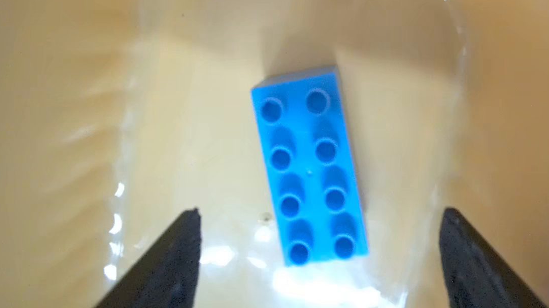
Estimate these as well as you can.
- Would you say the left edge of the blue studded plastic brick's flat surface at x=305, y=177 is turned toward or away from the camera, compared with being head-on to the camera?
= away from the camera
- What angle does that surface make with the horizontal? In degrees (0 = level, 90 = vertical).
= 3°
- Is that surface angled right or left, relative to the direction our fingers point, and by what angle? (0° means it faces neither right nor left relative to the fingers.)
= 6° left
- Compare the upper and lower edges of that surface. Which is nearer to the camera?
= the upper edge
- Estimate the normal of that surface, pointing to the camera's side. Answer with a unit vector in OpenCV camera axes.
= [-0.21, 0.38, -0.90]
